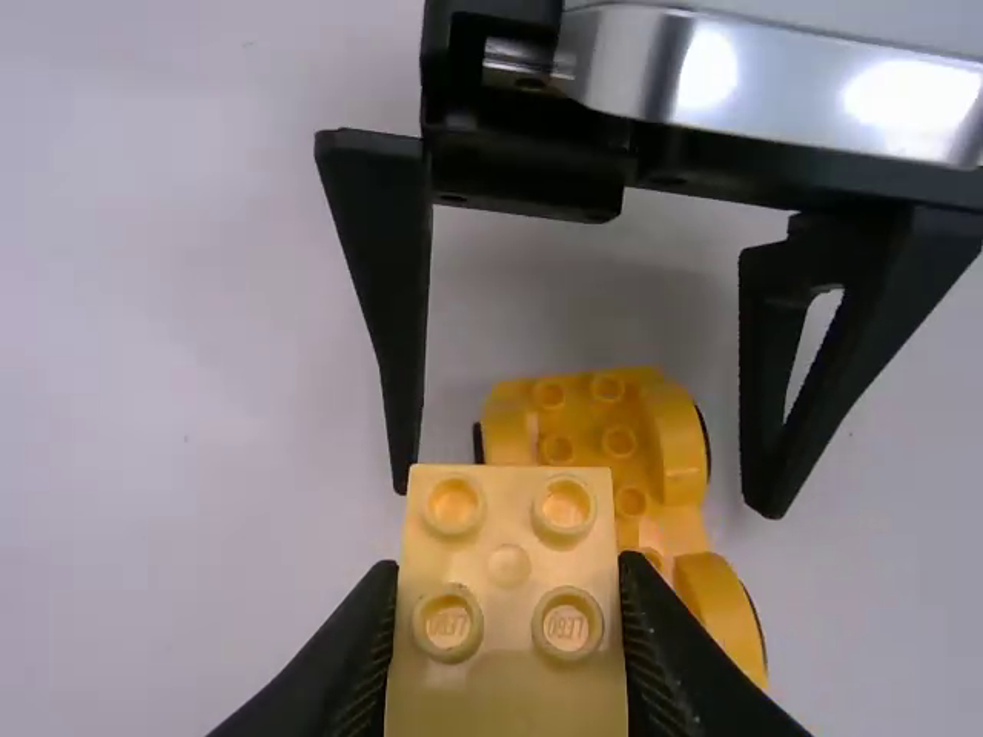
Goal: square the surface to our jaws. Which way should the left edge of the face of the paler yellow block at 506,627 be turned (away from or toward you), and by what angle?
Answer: 0 degrees.
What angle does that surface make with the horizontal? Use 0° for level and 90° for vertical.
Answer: 2 degrees.
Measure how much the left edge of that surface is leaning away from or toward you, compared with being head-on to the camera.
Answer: 1 degree away from me.
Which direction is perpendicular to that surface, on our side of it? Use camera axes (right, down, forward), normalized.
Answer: (-0.03, -0.48, -0.87)
